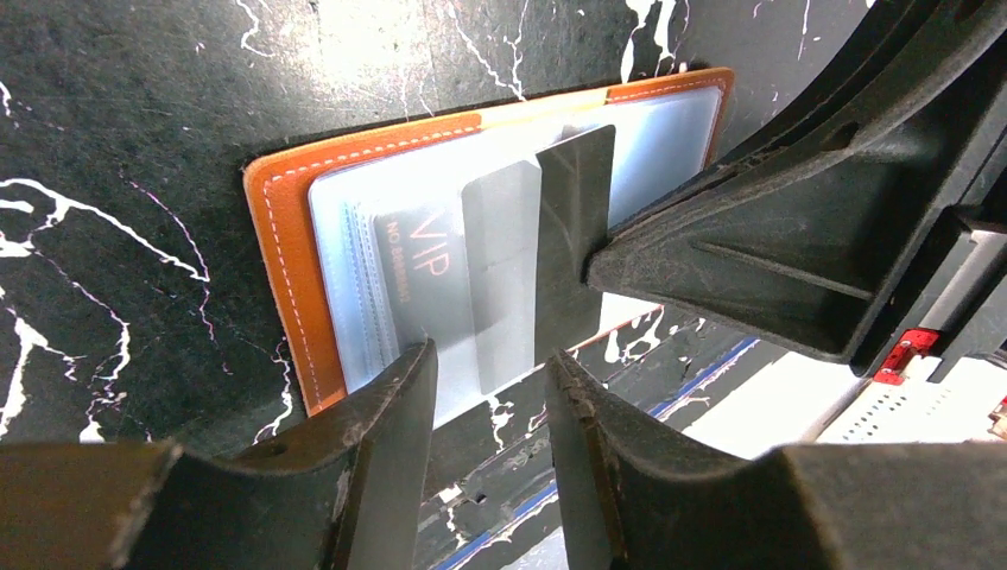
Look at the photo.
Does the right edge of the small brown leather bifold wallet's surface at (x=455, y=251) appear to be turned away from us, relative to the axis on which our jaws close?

yes

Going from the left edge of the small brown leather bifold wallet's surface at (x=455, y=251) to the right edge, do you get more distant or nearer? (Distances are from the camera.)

more distant

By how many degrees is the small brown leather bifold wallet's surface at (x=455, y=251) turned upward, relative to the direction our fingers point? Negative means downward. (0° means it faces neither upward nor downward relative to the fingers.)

16

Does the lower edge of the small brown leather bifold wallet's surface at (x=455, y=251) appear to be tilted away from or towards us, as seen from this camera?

away

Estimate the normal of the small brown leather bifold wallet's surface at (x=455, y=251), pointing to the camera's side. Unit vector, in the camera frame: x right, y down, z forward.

(0.55, 0.47, -0.68)

